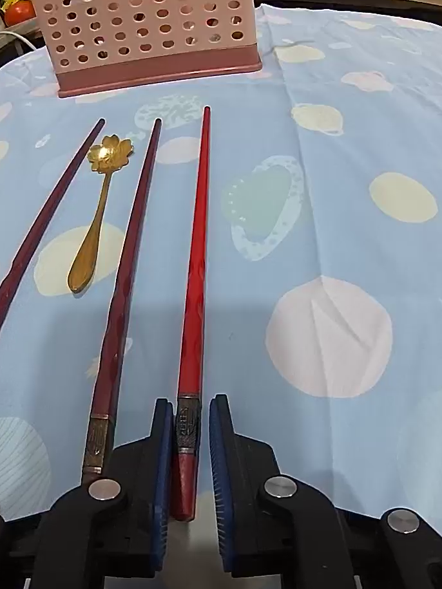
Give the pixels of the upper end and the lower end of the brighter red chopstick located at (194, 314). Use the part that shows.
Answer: (207, 107) and (181, 520)
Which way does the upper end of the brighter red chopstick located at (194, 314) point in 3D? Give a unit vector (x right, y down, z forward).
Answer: [0.01, -0.79, 0.62]
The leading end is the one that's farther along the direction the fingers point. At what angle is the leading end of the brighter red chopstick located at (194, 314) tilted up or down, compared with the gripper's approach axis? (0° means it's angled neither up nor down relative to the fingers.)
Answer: 40 degrees up.
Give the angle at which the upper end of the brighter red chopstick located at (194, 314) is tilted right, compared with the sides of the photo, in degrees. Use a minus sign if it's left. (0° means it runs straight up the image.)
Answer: 4
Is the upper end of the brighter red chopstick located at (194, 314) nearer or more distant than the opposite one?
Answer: More distant.
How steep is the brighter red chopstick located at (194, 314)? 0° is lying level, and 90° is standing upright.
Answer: 0 degrees.
